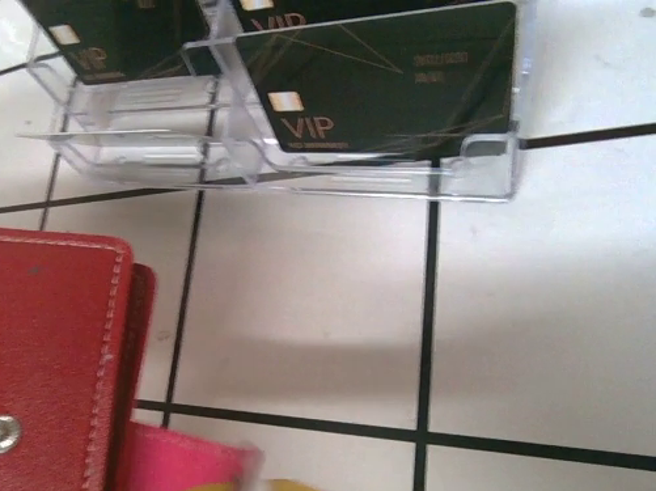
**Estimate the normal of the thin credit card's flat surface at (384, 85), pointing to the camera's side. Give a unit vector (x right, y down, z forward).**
[-0.30, 0.81, -0.51]

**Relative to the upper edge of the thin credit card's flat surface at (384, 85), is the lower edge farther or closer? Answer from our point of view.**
farther

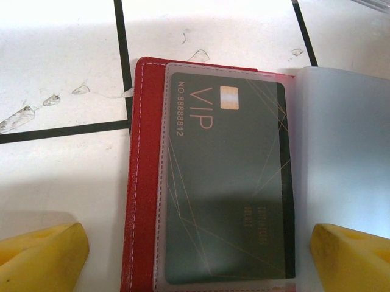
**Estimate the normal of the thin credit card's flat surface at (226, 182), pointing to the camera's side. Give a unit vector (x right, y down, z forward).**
[0.15, -0.24, -0.96]

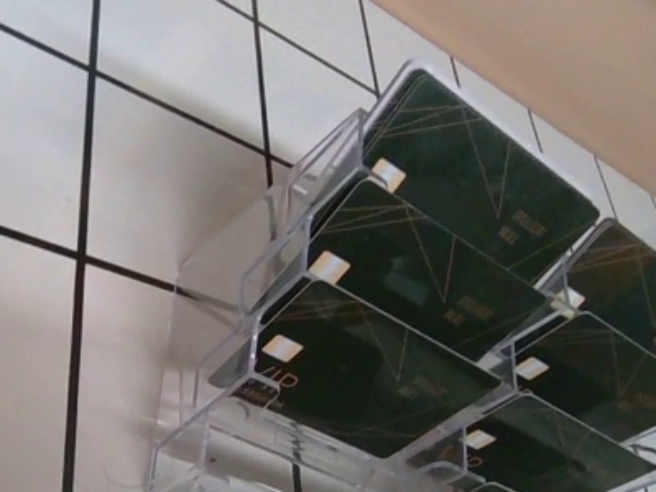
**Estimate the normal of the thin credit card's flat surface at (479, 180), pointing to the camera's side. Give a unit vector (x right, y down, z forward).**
[0.35, 0.38, -0.86]

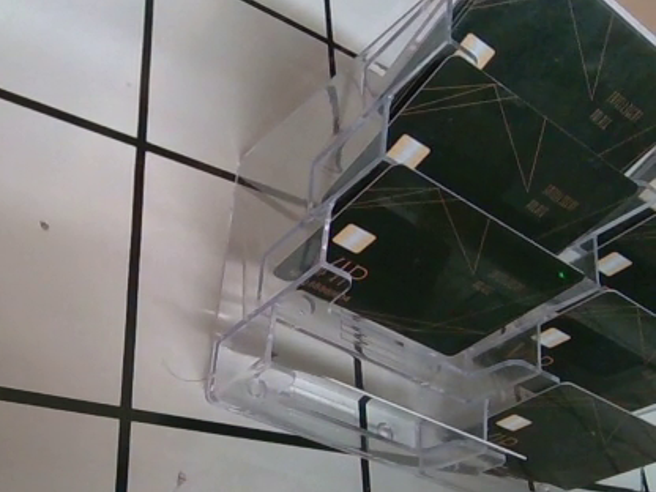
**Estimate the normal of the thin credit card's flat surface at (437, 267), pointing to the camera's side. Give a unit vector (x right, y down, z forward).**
[0.13, 0.70, -0.71]

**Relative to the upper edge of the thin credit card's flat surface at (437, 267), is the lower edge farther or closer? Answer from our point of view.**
farther

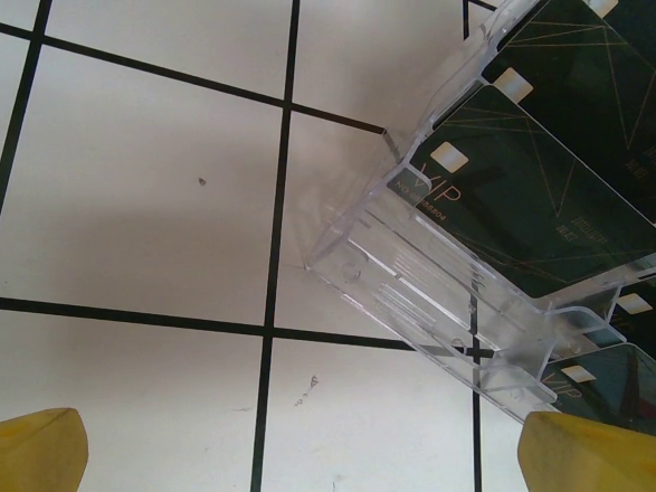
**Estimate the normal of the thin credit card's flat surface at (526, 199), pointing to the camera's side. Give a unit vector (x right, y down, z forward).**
[-0.30, 0.67, -0.68]

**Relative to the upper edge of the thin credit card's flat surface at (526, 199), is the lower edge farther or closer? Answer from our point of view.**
farther

